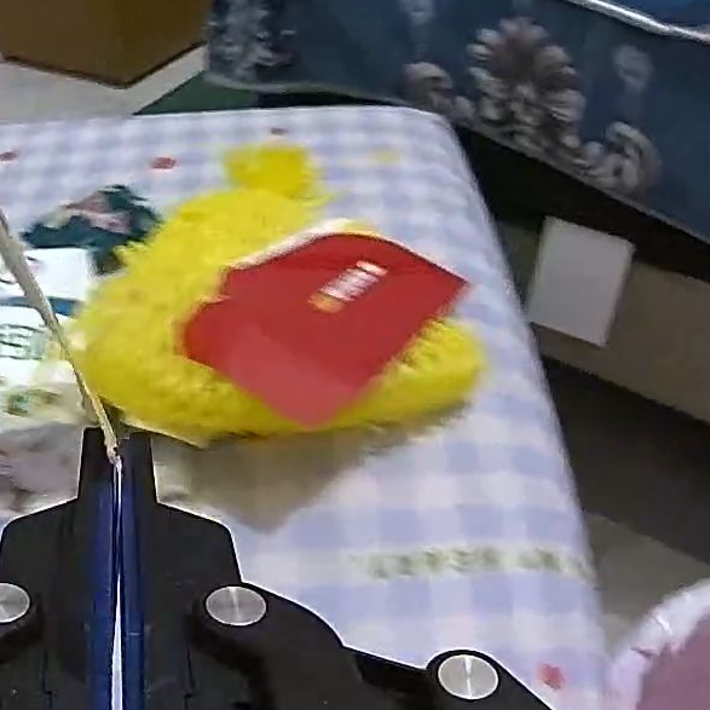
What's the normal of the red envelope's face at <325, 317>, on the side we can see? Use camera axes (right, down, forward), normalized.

x=0.30, y=-0.76, z=-0.57

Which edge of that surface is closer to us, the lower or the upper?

lower

